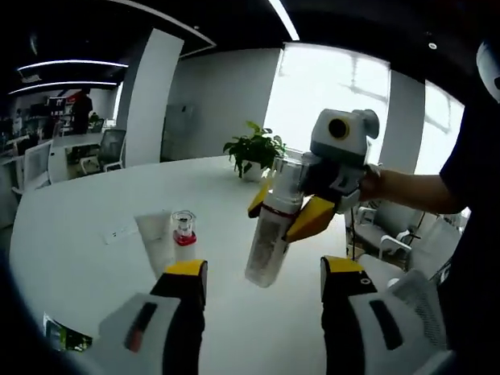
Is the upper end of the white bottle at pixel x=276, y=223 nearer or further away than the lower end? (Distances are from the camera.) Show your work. Ends: upper x=292, y=159; lower x=257, y=285
Axis, lower to upper (right, down, forward): x=0.20, y=-0.96, z=-0.20
Result: Nearer
